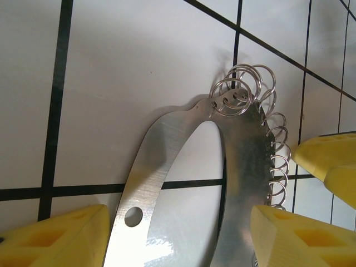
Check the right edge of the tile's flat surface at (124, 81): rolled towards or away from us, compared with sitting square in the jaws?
Away
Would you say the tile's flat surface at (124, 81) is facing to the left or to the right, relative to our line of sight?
Right
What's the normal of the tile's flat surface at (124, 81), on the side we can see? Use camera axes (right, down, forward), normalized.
(0.60, 0.04, -0.80)
